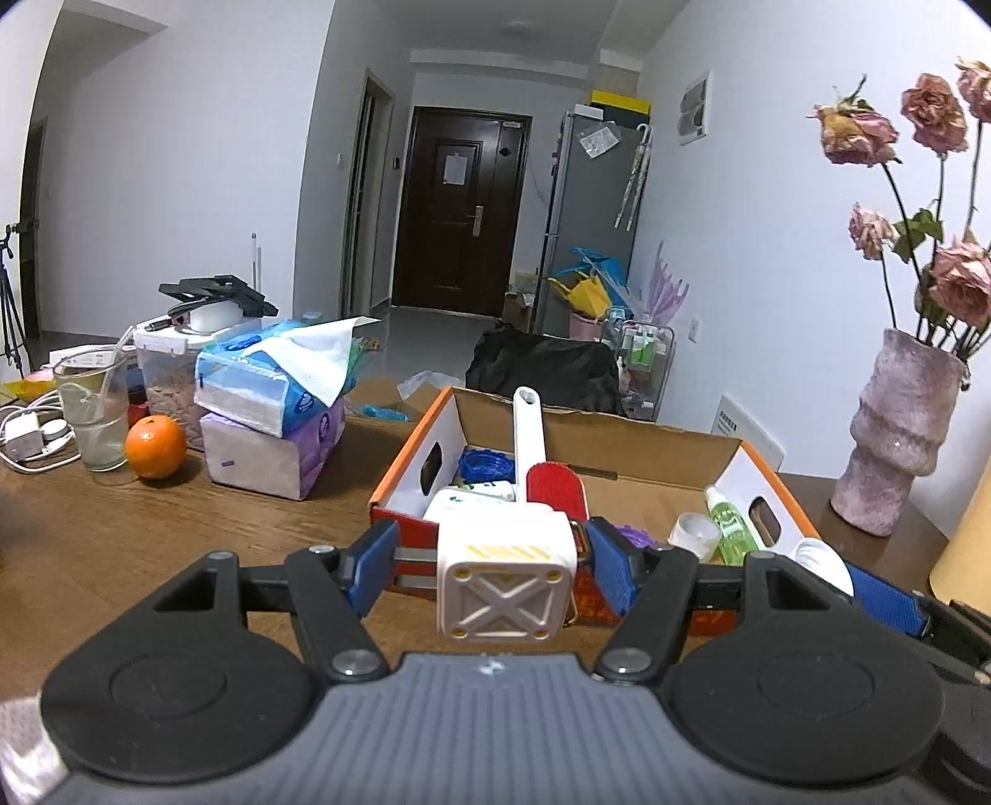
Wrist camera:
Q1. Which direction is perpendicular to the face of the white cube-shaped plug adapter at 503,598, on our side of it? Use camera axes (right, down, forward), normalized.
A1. x=0.06, y=0.14, z=-0.99

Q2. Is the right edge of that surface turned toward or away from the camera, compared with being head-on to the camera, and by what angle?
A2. Away by 5 degrees

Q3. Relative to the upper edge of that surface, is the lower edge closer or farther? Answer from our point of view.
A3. Farther

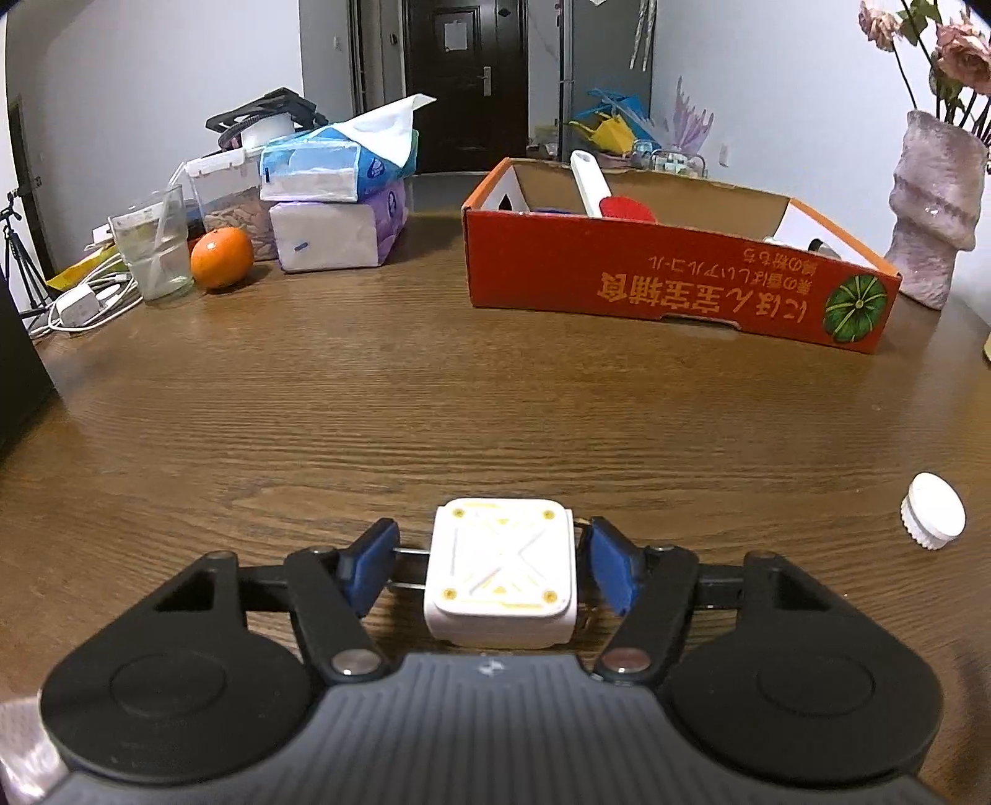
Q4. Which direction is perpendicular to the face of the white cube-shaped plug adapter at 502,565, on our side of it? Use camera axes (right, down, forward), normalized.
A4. x=-0.02, y=-0.77, z=-0.64

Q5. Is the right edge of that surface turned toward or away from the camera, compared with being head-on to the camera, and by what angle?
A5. Toward by 1 degree

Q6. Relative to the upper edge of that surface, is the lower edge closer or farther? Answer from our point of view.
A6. Closer

